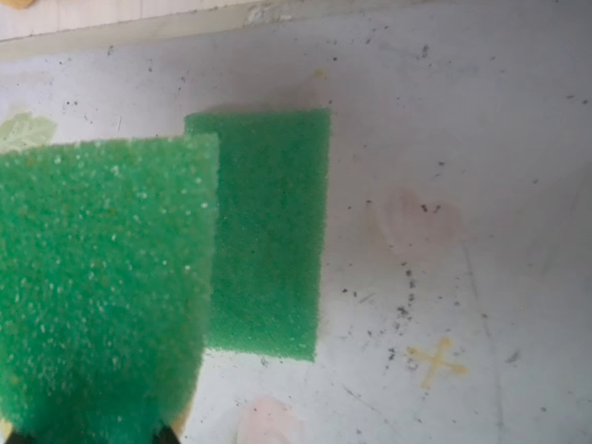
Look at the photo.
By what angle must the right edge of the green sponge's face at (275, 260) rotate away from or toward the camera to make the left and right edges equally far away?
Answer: turn it toward the camera by 16 deg
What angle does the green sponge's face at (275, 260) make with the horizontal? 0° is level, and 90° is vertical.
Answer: 4 deg
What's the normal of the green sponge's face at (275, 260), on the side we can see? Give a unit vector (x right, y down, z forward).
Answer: (0.32, 0.05, -0.95)
